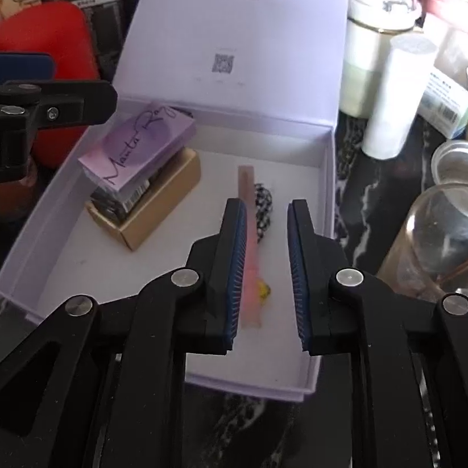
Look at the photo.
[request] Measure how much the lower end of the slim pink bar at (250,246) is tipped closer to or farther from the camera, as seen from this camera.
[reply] 27° closer.
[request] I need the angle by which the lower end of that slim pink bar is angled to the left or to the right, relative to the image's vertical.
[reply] 1° right.
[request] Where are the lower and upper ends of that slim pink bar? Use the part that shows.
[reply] (252,327) and (249,165)
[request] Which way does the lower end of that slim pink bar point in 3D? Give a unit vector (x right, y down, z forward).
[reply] [-0.01, 0.88, -0.47]
